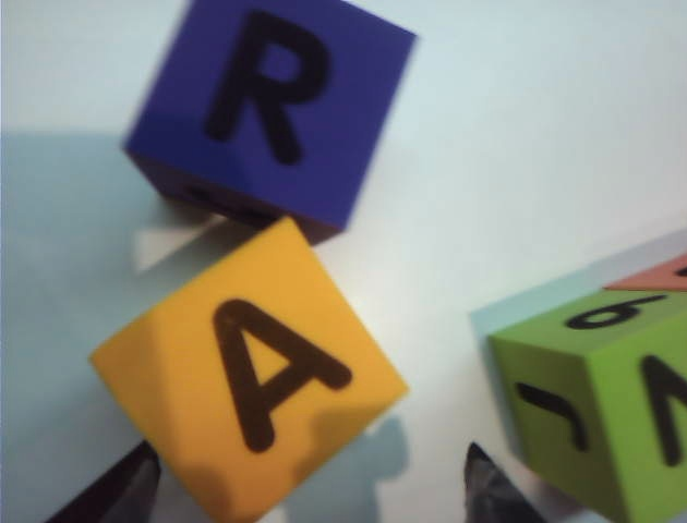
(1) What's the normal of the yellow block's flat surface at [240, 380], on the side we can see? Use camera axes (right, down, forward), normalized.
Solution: (0.21, -0.06, -0.98)
